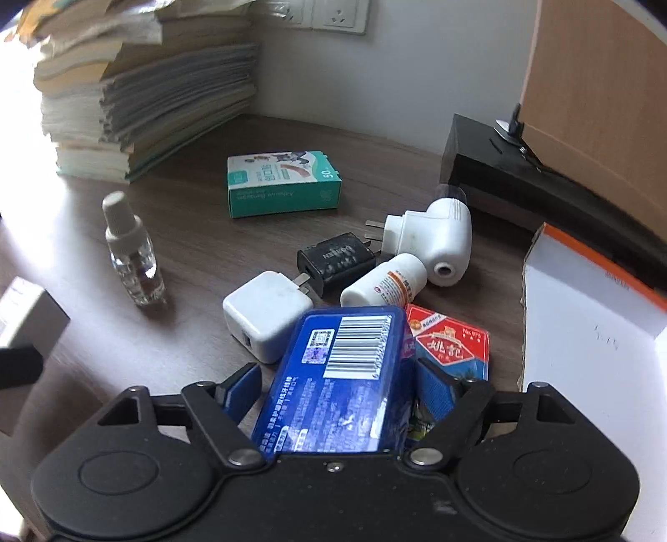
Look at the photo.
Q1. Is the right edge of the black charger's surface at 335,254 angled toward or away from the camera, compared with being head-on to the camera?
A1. away

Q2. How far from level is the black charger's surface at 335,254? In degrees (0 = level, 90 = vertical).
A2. 2 deg

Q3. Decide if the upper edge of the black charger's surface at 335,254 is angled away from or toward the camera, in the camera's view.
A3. away

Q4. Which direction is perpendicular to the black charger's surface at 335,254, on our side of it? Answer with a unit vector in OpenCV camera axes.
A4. [0.09, -0.69, -0.71]

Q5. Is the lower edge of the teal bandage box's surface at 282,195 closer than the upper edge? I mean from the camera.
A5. no

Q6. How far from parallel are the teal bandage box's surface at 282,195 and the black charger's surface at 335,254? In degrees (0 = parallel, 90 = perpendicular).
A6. 86 deg

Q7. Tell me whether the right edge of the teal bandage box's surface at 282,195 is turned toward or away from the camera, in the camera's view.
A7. away

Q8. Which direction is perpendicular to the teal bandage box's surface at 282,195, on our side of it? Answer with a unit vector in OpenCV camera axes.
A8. [0.29, 0.65, -0.70]

